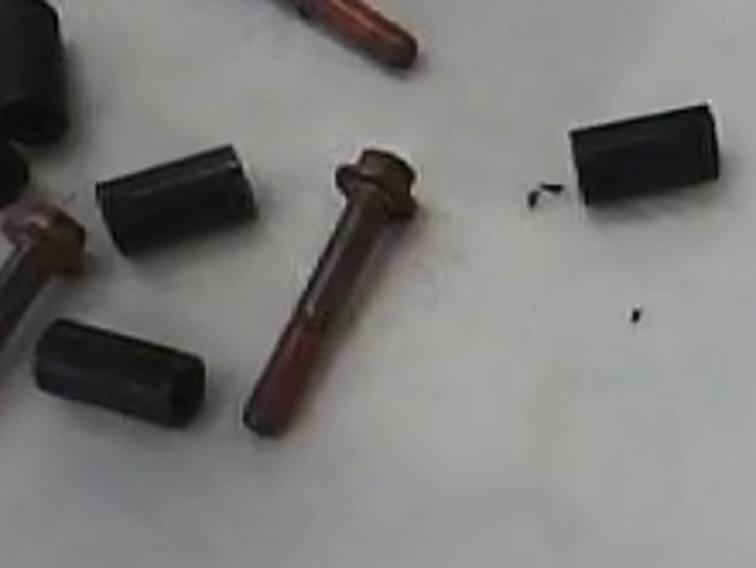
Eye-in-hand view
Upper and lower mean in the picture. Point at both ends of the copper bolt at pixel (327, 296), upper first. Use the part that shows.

(395, 155) and (259, 435)

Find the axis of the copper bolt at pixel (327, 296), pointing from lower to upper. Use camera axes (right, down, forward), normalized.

[0.41, -0.83, 0.37]

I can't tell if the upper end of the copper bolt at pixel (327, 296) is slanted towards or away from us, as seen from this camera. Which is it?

Away.

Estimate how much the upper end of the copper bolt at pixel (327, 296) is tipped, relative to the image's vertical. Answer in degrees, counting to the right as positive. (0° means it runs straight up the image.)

26

